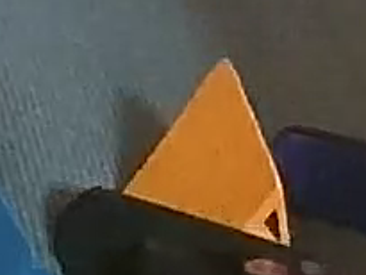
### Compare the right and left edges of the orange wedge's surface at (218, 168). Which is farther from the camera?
The left edge.

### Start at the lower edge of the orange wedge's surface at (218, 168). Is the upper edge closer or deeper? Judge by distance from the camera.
Deeper.

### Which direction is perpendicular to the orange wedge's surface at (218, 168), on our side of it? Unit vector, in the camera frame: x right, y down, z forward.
[-0.76, -0.21, -0.62]

